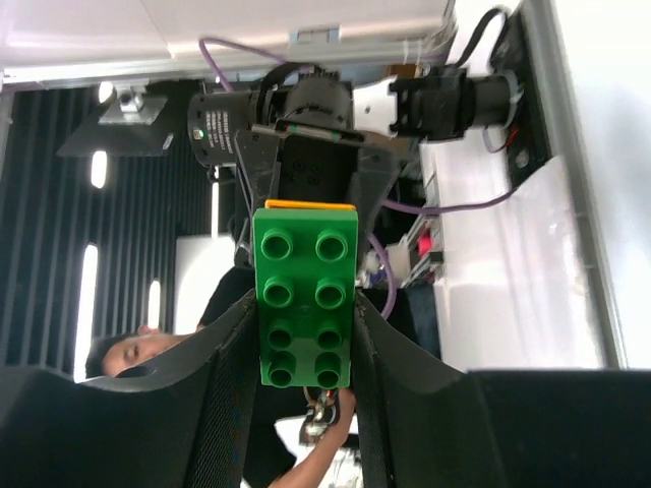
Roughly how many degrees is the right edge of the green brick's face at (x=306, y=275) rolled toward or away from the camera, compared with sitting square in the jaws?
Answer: 3° toward
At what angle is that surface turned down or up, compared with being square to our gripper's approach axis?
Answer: 30° up
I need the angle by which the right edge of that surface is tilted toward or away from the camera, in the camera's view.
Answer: 6° toward
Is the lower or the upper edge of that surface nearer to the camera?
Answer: Upper
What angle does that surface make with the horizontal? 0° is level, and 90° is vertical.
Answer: 88°
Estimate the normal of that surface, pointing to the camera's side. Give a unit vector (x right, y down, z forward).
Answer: (-0.05, 0.34, -0.94)
